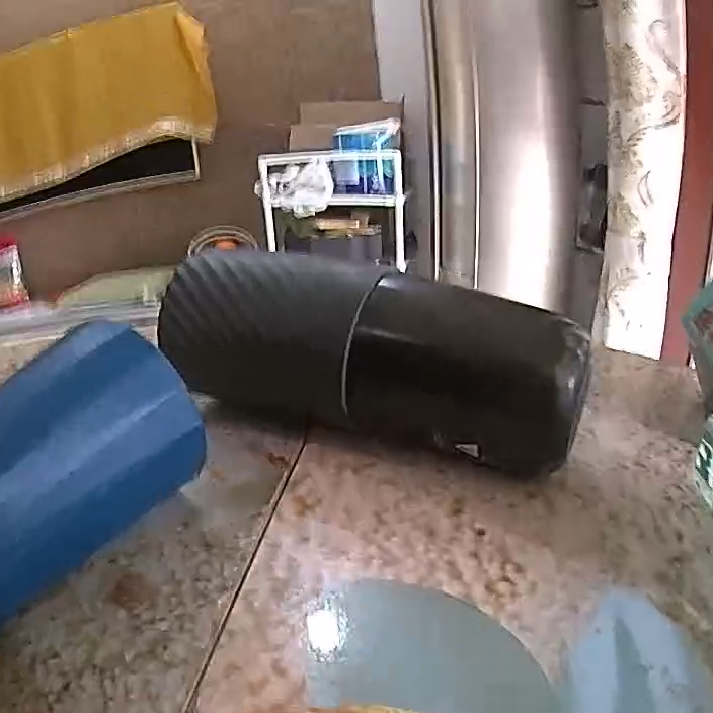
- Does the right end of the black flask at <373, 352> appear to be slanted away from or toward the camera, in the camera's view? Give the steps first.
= Ends: right <583, 410>; left <156, 321>
Axis, left to right (right, down, forward): x=0.93, y=0.18, z=-0.33
Result: Toward the camera
